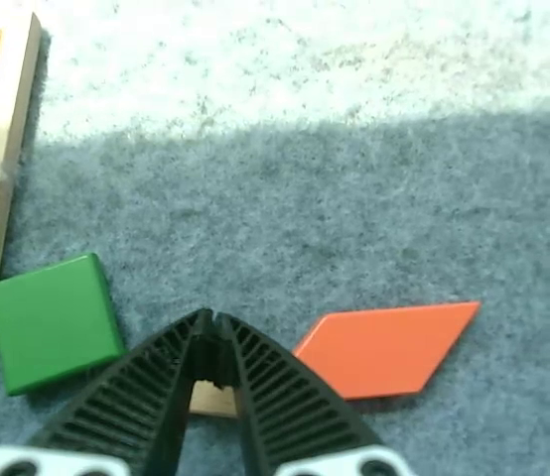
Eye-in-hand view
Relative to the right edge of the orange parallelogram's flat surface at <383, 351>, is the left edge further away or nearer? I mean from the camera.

Nearer.

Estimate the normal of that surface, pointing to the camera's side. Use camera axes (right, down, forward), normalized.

x=0.10, y=-0.19, z=-0.98

